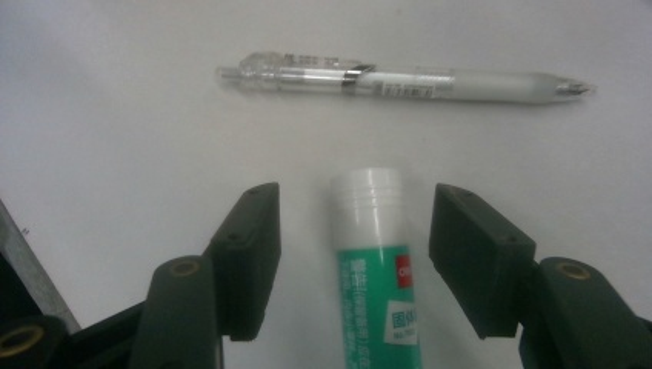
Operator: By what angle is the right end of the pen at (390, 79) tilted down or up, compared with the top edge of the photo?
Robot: down by 4 degrees
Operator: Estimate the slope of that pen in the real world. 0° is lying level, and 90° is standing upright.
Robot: 0 degrees
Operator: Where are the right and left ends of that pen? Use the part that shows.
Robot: (592, 95) and (217, 66)
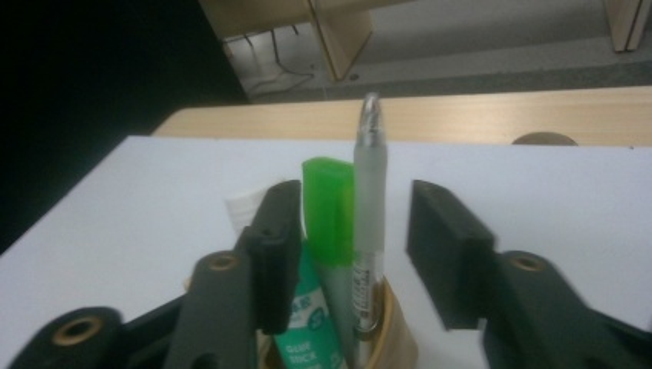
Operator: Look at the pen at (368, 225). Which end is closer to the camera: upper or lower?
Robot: the upper end
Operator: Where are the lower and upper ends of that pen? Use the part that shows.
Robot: (366, 367) and (370, 94)
